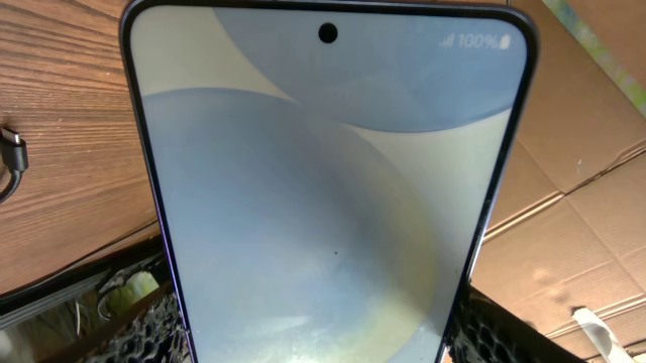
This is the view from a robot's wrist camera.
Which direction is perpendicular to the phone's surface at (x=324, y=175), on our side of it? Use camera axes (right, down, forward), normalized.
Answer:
(-0.03, 0.43, -0.90)
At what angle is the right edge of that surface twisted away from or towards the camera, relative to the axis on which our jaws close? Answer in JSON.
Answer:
{"direction": "towards", "degrees": 2}
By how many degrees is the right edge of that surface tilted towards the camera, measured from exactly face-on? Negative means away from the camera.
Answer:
2
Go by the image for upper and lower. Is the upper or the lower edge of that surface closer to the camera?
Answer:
upper
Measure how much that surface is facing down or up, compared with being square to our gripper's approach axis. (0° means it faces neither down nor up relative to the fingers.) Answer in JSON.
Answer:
{"direction": "up", "degrees": 1}
